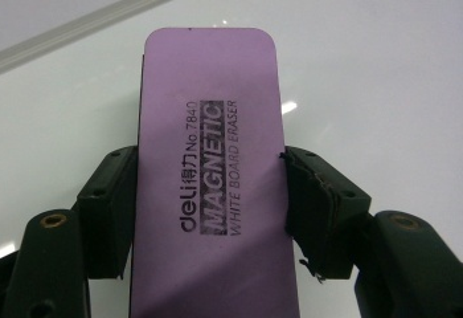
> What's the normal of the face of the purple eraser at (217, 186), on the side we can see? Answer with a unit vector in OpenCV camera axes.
(0.15, -0.29, -0.95)
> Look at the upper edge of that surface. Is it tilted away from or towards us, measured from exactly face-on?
Away from us
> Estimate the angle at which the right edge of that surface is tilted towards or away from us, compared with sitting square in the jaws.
Towards us by 1°
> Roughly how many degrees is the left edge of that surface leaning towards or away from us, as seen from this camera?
Towards us by 6°
